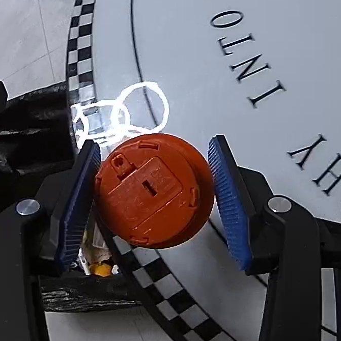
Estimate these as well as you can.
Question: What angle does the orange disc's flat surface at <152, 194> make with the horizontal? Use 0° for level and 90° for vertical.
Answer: 11°

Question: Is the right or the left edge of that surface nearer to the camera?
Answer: the right edge

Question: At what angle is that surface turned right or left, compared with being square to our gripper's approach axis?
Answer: left by 12°

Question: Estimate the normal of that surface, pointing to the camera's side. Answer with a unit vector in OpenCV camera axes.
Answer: (-0.12, -0.05, -0.99)

